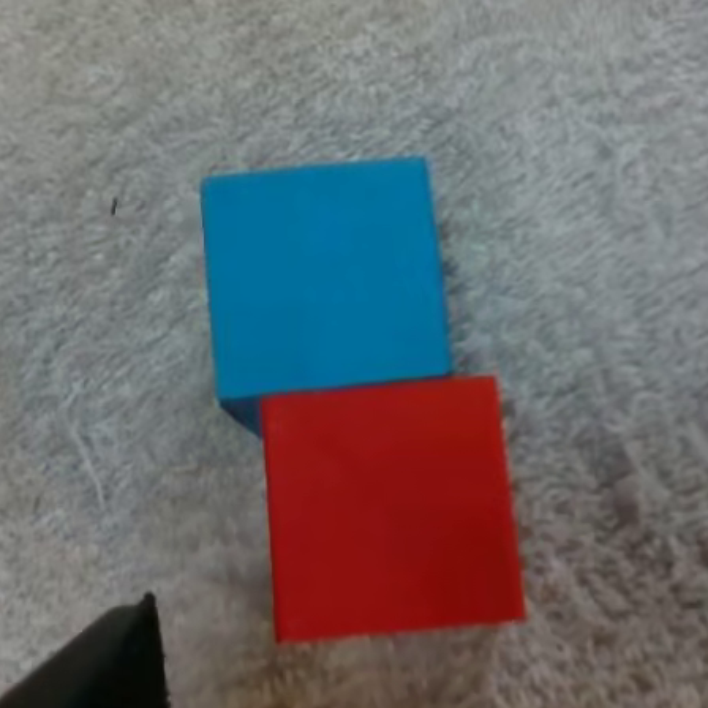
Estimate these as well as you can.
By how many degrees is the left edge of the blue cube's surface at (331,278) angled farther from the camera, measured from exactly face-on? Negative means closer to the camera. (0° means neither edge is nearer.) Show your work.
Normal (right, down, forward): (-0.06, -0.27, -0.96)
Result: 5
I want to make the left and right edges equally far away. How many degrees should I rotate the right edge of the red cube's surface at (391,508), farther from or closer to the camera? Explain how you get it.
Normal (right, down, forward): (-0.05, -0.28, -0.96)
Result: turn it farther from the camera by 1°
